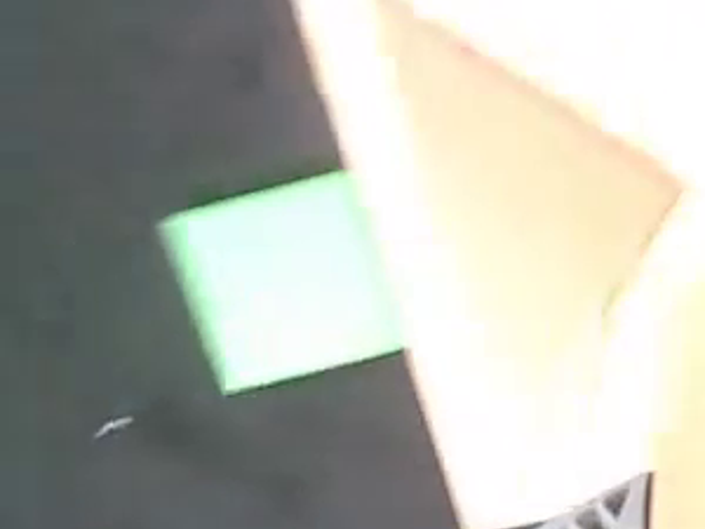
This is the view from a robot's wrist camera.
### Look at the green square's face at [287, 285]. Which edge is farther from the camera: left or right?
left

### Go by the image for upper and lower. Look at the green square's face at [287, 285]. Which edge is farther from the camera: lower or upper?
lower

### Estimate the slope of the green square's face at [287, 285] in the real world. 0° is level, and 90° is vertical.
1°

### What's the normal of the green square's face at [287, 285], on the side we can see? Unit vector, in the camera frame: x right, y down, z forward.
(-0.30, 0.27, -0.91)

